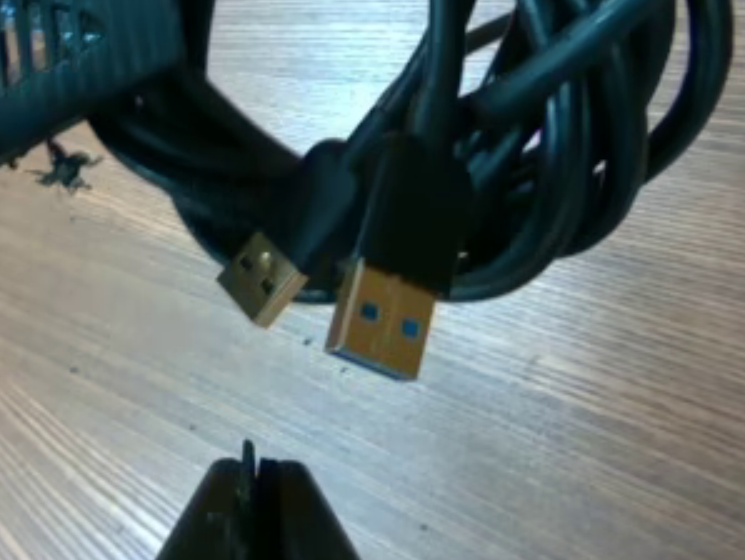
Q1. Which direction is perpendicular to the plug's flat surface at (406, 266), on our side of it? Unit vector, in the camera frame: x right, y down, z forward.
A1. [0.45, 0.00, -0.89]

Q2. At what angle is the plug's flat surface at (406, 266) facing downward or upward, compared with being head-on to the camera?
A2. 1 degree upward

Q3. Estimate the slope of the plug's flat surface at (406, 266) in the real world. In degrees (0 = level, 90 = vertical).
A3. 59 degrees

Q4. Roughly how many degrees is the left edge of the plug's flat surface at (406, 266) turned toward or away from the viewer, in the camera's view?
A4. 29 degrees toward the viewer

